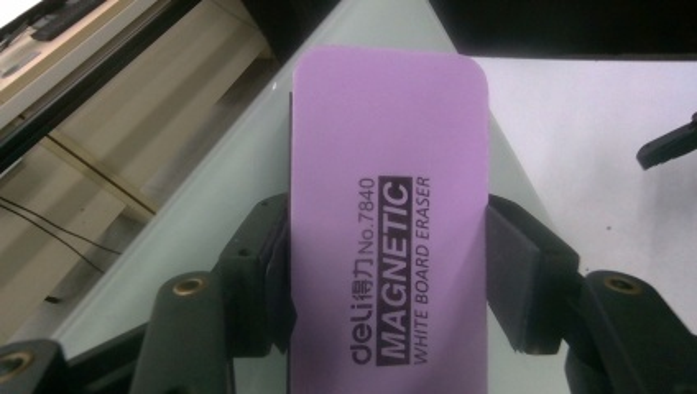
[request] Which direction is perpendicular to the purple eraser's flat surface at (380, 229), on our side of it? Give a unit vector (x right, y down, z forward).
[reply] x=0.11, y=-0.04, z=-0.99
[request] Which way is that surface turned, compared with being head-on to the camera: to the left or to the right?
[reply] Right
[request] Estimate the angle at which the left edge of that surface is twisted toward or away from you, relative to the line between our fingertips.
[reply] 6 degrees toward
